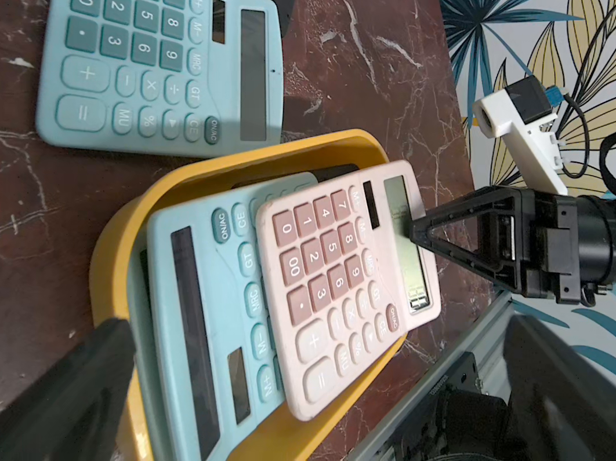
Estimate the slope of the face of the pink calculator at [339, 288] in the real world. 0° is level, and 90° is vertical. 7°
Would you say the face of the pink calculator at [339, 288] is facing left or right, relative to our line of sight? right
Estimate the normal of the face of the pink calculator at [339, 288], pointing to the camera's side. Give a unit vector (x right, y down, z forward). [0.65, -0.04, -0.76]
